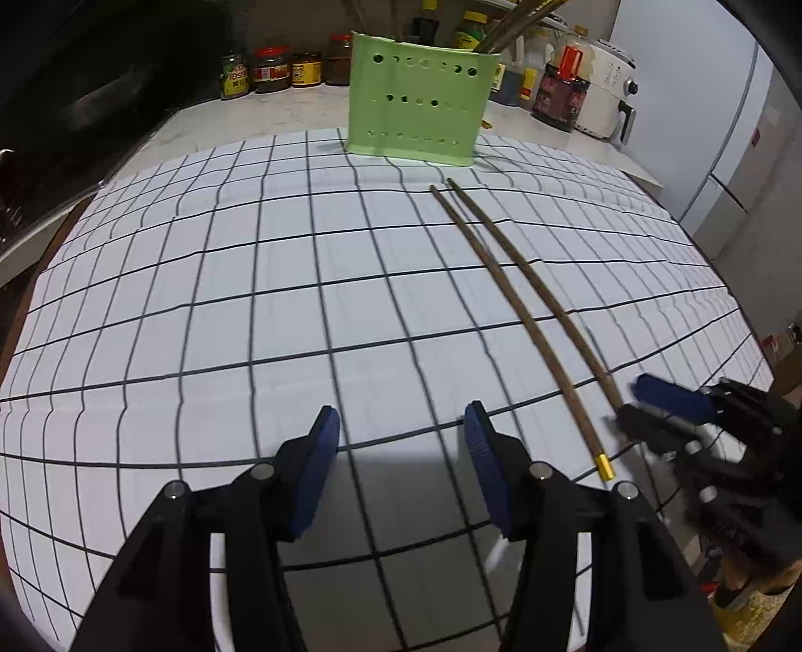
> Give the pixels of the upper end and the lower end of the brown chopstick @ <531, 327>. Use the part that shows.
<430, 185> and <609, 480>
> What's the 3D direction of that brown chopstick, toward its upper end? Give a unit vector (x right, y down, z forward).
[-0.32, -0.79, 0.52]
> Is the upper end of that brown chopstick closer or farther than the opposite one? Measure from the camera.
farther
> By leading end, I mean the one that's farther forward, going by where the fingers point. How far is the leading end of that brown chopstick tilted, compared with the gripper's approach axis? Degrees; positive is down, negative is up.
-43
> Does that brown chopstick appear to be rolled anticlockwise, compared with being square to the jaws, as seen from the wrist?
yes
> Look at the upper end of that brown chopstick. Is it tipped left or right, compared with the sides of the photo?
left
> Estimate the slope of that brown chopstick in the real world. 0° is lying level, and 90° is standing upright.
0°
